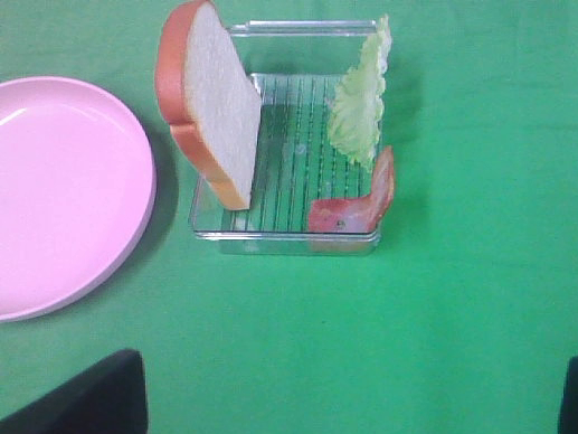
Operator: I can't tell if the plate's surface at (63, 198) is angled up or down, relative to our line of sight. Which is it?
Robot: up
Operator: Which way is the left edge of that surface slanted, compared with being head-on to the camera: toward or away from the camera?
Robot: away
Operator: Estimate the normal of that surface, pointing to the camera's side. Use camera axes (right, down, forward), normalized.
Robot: [-0.18, -0.41, -0.89]
